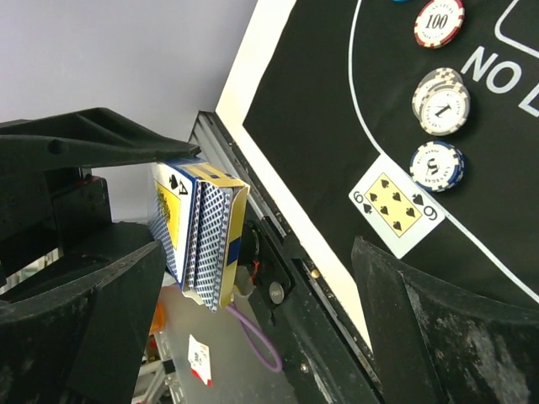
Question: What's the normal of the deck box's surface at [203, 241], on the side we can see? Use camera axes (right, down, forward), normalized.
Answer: x=-0.69, y=0.09, z=-0.72

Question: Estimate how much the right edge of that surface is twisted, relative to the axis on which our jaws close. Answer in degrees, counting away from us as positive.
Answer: -43

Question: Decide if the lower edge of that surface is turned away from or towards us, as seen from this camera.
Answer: away from us

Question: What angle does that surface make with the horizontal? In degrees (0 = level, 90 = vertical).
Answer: 10 degrees

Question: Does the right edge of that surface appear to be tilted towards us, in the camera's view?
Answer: yes

